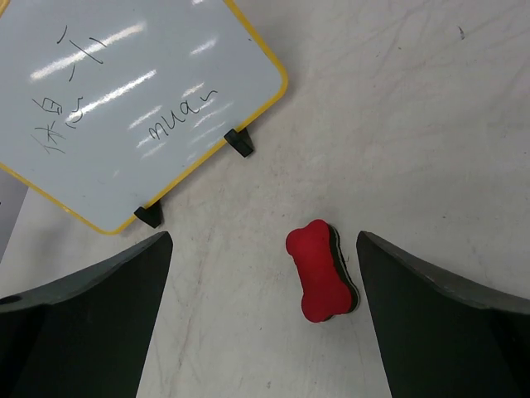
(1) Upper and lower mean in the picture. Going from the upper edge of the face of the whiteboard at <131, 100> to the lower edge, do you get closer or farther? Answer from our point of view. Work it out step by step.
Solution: Normal (right, down, forward): [0.00, 0.55, -0.83]
Result: Farther
